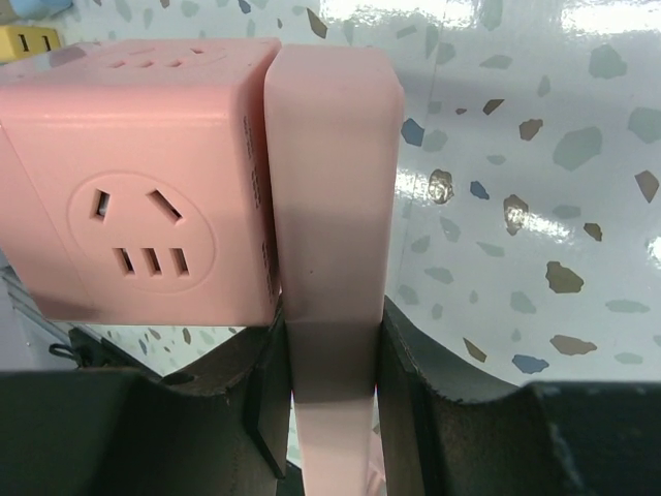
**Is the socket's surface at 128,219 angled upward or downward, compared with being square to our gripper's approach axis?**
up

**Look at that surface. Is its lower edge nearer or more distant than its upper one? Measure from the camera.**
more distant

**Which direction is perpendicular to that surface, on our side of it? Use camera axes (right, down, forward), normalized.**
[0.01, 0.58, -0.81]

